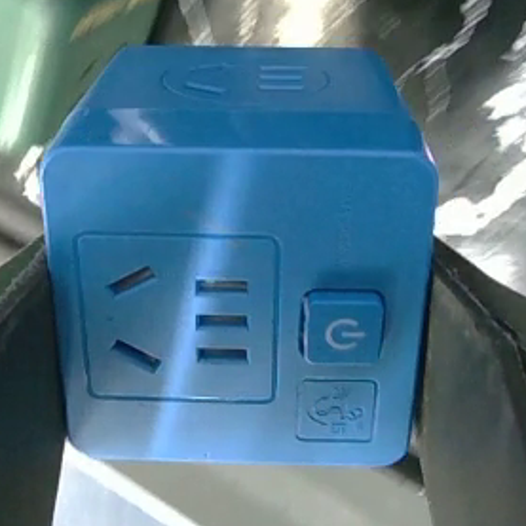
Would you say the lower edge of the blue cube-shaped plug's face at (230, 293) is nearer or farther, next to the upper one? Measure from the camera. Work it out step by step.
Normal (right, down, forward): [-0.05, 0.49, -0.87]
Result: Farther
